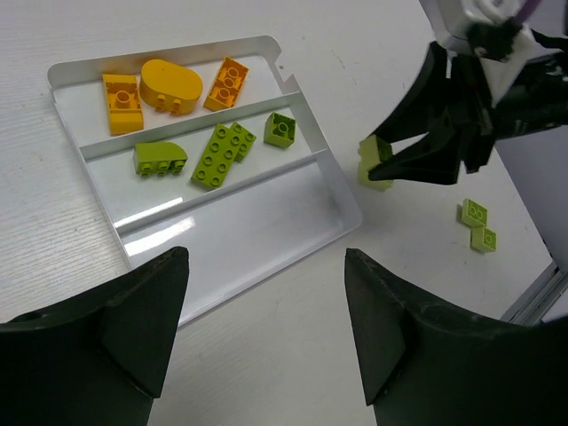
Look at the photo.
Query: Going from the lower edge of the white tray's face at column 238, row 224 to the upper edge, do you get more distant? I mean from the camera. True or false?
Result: True.
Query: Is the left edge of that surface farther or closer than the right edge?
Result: Closer.
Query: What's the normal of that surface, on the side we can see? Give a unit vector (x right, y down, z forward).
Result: x=0.45, y=-0.24, z=-0.86
